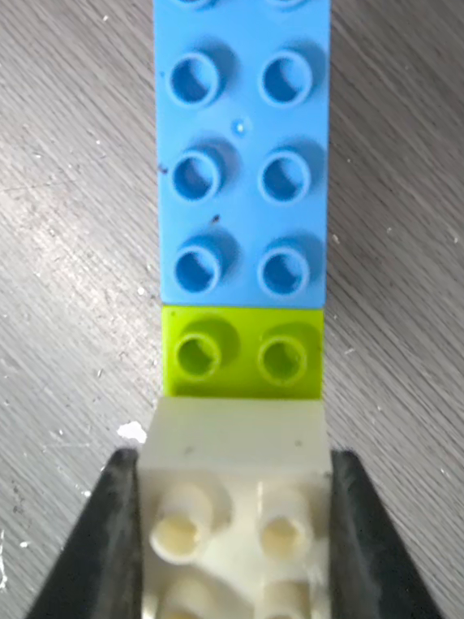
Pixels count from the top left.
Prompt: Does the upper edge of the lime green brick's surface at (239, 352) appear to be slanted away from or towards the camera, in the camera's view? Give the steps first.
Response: Normal (right, down, forward): (-0.08, 0.25, -0.96)
Result: Towards.

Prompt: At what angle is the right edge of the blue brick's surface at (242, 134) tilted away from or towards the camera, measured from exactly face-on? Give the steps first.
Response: Normal (right, down, forward): (-0.10, 0.34, -0.93)
Result: Towards by 5°.

